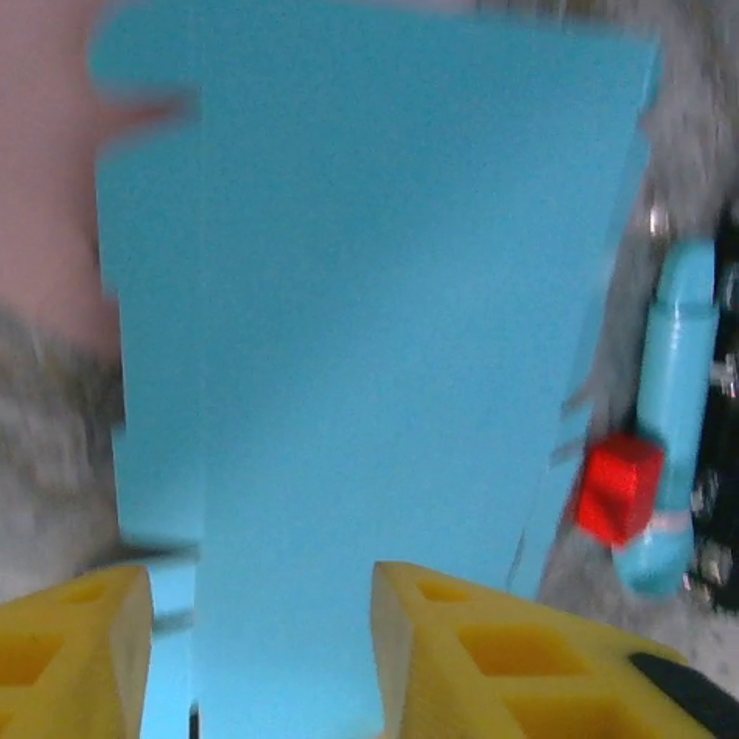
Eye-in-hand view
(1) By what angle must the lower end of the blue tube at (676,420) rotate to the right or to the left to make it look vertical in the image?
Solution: turn it right by 3 deg
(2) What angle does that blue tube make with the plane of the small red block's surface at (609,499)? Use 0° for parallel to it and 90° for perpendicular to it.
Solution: 2 deg
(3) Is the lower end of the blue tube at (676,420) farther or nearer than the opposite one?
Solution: farther
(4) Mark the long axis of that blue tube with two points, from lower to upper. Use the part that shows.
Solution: (666,601) and (685,241)
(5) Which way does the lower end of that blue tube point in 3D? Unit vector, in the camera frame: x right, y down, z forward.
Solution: [0.11, 0.93, 0.35]
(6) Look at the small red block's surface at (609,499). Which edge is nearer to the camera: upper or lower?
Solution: upper
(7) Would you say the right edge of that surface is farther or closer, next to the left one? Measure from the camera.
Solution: closer
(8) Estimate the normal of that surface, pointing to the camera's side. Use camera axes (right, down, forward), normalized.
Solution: [-0.70, 0.29, -0.65]
